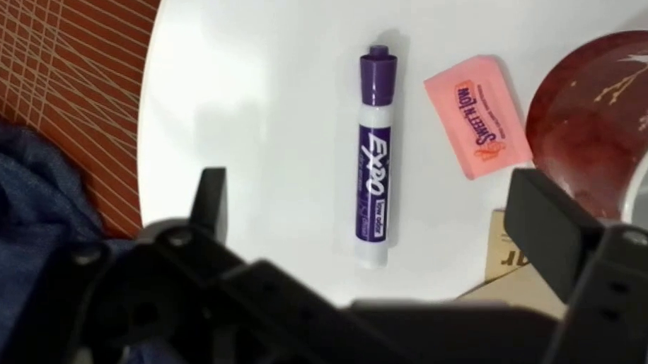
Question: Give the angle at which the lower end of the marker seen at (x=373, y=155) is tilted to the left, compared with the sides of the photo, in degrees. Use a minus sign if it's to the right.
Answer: 3

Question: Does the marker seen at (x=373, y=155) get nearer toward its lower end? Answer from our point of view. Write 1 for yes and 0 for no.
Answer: 0

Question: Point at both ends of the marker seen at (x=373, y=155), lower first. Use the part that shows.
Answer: (x=368, y=268) and (x=378, y=45)

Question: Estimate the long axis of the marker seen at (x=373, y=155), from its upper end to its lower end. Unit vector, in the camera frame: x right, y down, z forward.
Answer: [-0.01, 0.89, 0.45]

